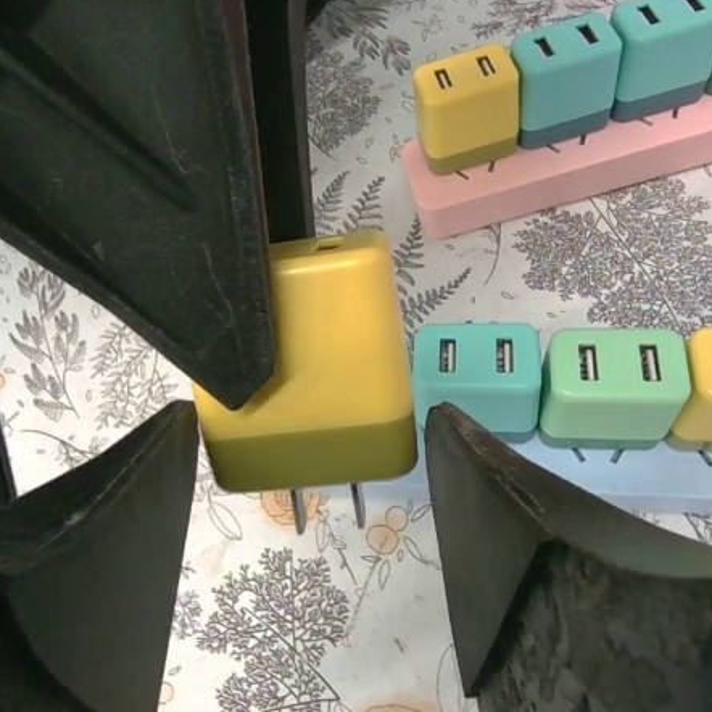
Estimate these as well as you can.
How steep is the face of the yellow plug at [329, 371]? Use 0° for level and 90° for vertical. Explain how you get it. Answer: Normal (right, down, forward): [-0.02, 0.36, -0.93]
Up: [-0.15, -0.44, -0.89]
Result: 48°
